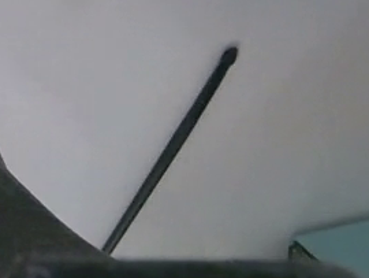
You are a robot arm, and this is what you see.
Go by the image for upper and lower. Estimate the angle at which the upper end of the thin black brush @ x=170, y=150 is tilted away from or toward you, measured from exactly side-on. 13° toward me
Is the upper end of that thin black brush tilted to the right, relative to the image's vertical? yes
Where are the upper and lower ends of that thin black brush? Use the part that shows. x=236, y=46 and x=106, y=253
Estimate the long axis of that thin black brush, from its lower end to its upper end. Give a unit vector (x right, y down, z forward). [0.51, -0.84, -0.18]
